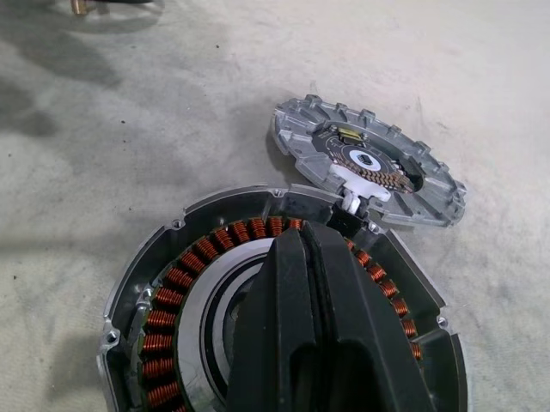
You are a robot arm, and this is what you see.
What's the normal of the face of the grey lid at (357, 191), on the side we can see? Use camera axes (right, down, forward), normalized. [0.32, -0.72, -0.62]
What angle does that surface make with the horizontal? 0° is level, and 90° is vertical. 14 deg.
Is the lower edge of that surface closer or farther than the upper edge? Closer.
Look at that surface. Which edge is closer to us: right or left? The left edge.
